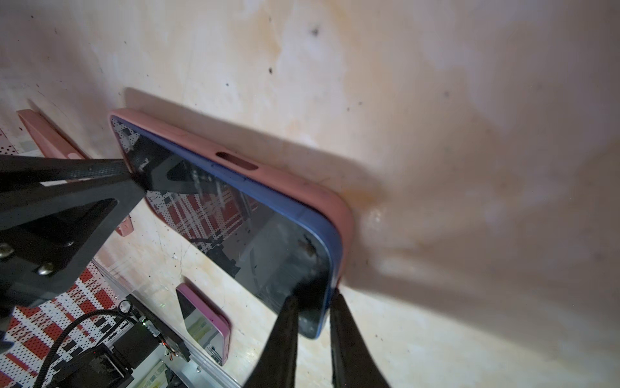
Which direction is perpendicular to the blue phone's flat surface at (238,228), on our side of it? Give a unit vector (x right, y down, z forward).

[-0.53, 0.48, -0.70]

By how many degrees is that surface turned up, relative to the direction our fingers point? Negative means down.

-6

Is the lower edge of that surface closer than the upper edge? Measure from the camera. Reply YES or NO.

NO

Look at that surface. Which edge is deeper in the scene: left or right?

The left edge.

